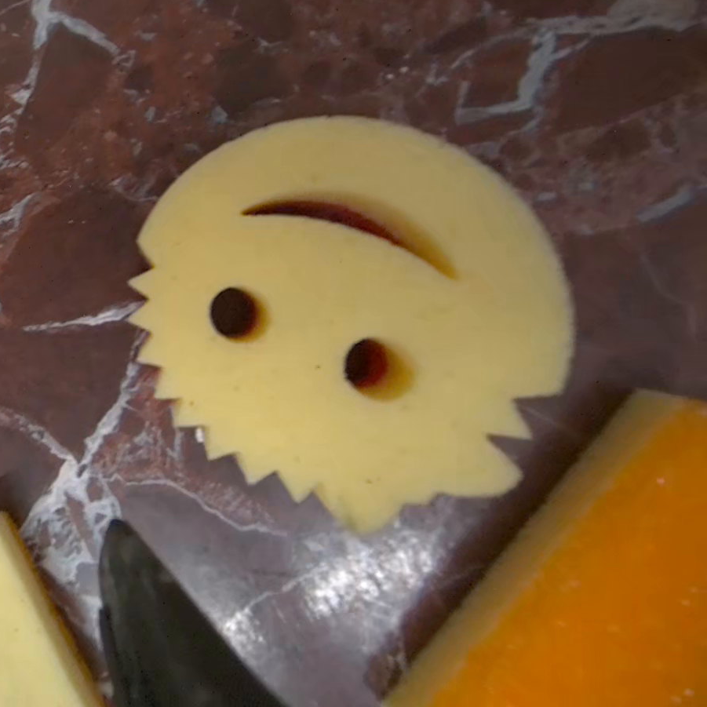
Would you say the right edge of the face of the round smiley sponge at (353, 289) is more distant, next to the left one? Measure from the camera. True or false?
true

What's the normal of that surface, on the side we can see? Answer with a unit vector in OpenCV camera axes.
[0.26, 0.07, -0.96]

